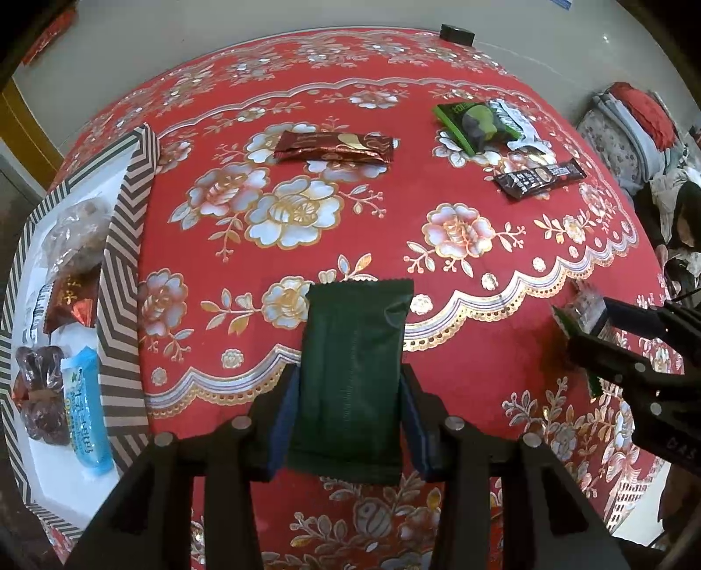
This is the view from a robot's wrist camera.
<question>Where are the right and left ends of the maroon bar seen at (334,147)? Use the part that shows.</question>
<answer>(394,152) and (274,147)</answer>
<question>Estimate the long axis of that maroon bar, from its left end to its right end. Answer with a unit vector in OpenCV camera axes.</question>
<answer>x=0.99, y=0.12, z=-0.06</answer>
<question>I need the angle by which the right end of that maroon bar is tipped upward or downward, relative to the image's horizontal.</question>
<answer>3 degrees downward</answer>
